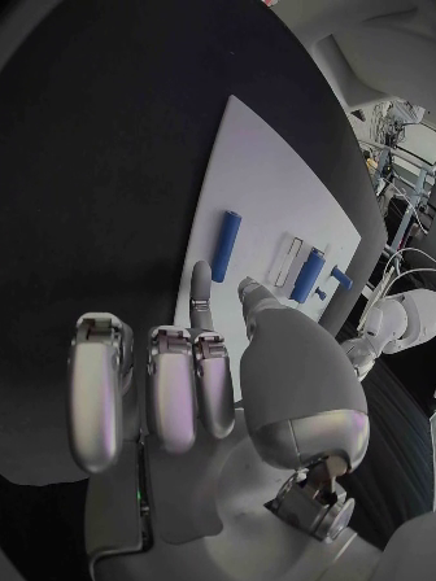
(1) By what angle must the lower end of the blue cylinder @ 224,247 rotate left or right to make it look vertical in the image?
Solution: Turn it 16 degrees right
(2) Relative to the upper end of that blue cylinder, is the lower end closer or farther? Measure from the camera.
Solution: Farther
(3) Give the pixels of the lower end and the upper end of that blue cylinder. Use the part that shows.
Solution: 214,281 and 234,213
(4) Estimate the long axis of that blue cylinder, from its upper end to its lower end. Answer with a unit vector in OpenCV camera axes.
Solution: [-0.30, 0.85, 0.44]
